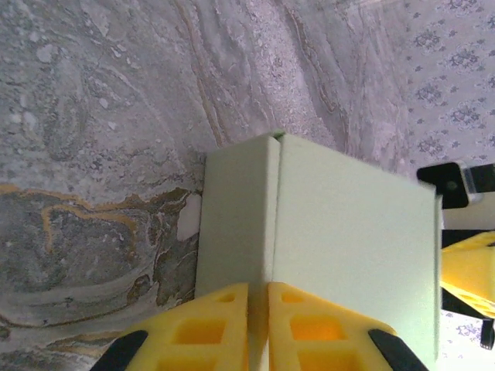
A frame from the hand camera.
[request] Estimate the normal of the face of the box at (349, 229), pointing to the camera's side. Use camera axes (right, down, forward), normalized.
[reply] [0.63, -0.06, -0.77]
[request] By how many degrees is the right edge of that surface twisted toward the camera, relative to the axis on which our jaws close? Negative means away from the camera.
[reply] -41
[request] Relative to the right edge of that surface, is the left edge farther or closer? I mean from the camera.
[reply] closer
